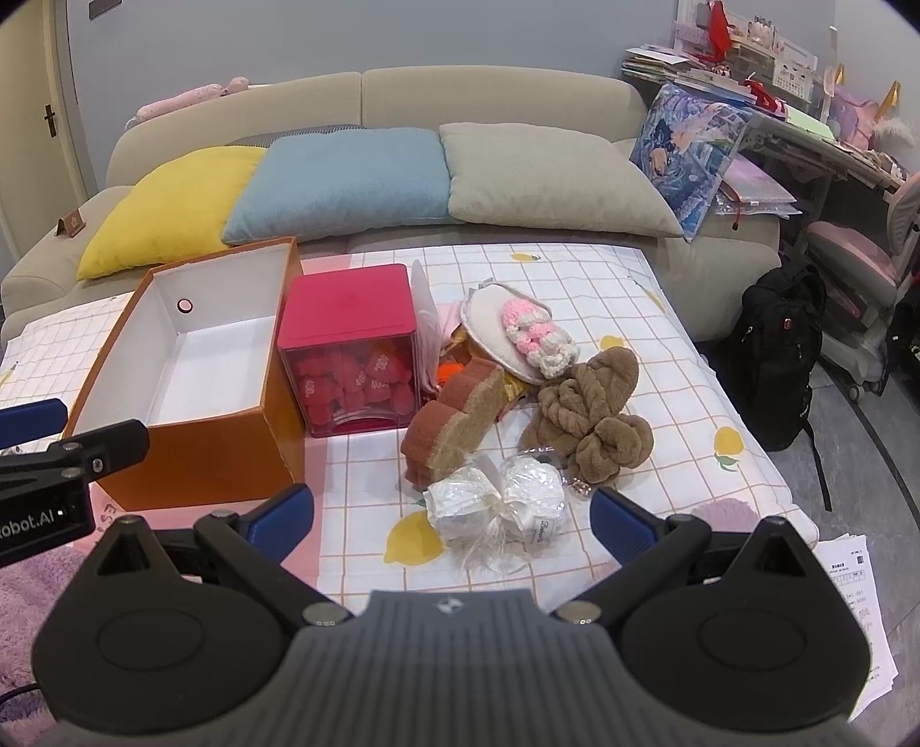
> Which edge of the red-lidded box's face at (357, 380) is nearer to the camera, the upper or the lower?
the upper edge
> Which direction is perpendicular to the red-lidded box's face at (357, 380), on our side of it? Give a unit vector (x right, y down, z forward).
(0.20, 0.63, -0.75)
